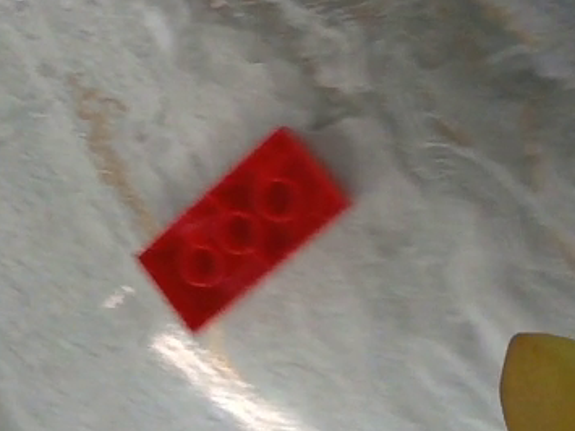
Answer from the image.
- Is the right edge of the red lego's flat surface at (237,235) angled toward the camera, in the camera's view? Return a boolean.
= True
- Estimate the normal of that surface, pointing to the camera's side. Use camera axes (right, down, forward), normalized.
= x=-0.21, y=0.09, z=-0.97
